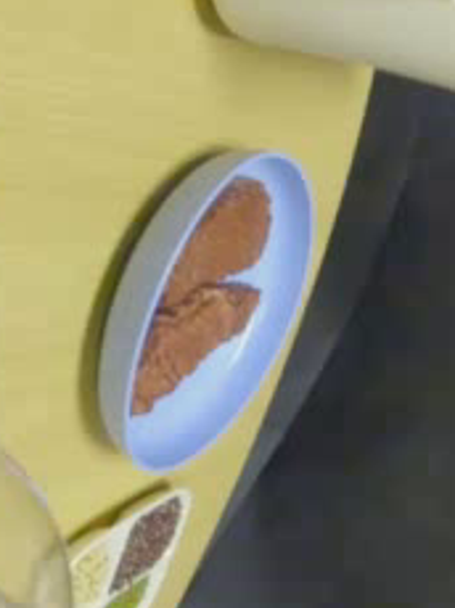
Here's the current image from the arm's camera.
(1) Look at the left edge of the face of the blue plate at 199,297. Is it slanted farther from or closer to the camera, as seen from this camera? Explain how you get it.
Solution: Normal (right, down, forward): [0.85, 0.37, -0.36]
Result: closer
